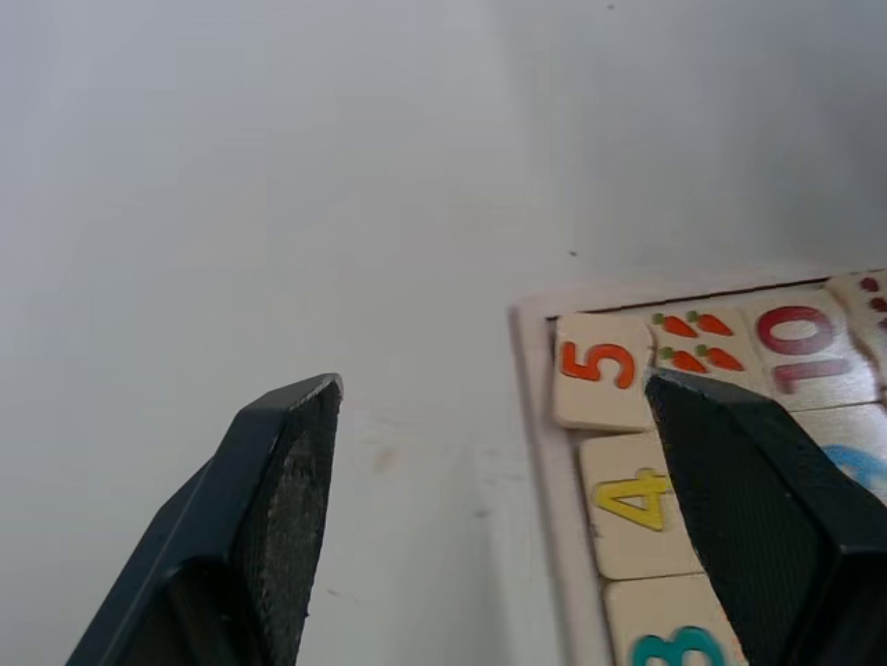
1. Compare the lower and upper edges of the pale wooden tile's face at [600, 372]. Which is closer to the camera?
lower
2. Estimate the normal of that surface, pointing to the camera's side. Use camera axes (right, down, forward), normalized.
(-0.16, -0.43, -0.89)
